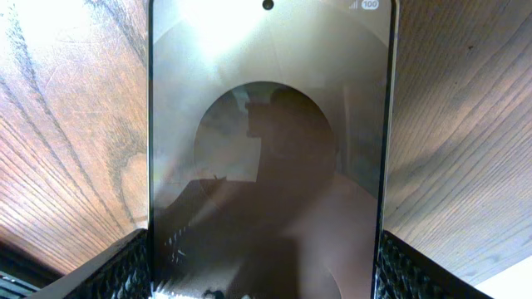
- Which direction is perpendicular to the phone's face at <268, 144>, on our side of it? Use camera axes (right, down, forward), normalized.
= (-0.07, 0.23, -0.97)
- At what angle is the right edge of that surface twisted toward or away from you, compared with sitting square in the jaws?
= Toward by 4 degrees.
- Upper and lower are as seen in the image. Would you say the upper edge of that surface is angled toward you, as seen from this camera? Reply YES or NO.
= YES
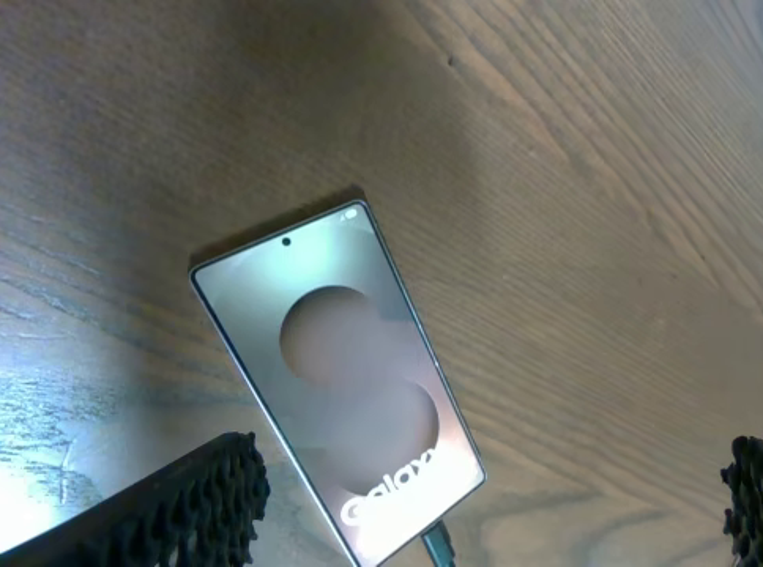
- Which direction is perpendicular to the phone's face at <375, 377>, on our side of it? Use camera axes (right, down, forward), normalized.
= (0.34, 0.05, -0.94)
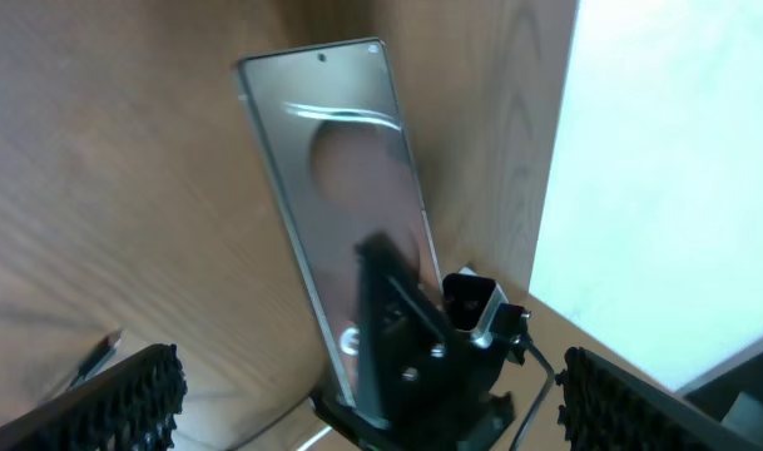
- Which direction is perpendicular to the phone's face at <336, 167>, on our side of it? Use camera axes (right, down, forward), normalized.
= (0.70, 0.08, -0.71)
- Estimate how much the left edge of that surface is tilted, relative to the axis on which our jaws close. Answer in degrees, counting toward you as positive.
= 45
